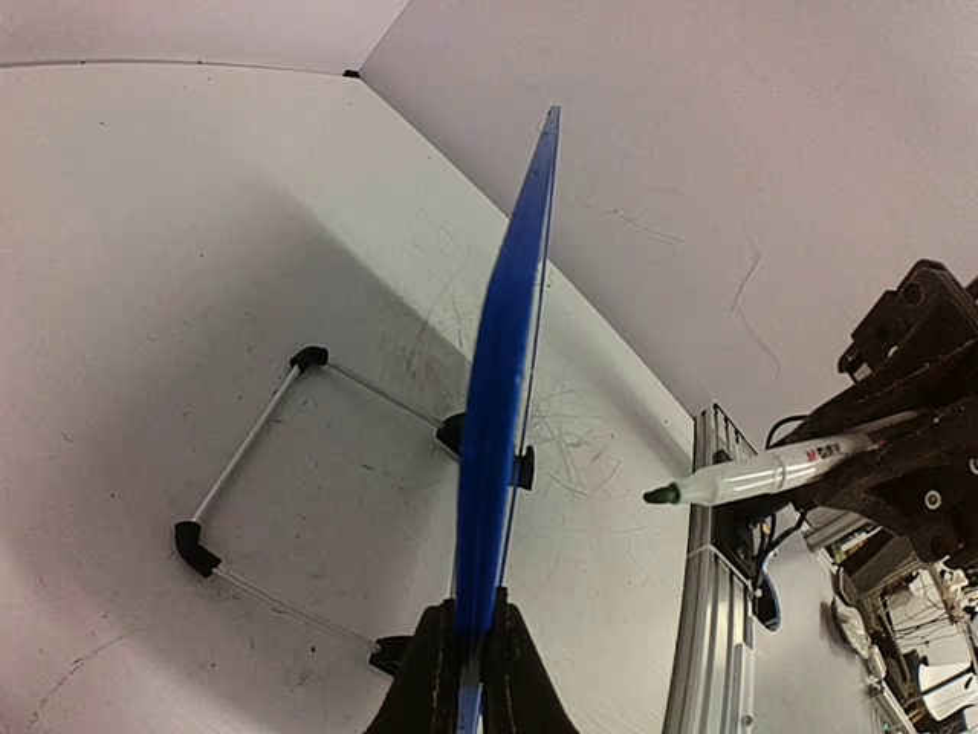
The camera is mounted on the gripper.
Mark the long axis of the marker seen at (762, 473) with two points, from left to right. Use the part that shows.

(645, 503) and (879, 436)

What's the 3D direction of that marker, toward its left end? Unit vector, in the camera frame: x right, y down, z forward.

x=-0.96, y=0.08, z=-0.26

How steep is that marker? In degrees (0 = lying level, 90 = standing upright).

30°

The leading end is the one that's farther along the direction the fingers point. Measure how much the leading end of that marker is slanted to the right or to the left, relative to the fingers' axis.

75° right

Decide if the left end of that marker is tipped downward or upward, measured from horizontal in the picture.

Down

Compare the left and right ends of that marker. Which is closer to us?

Left

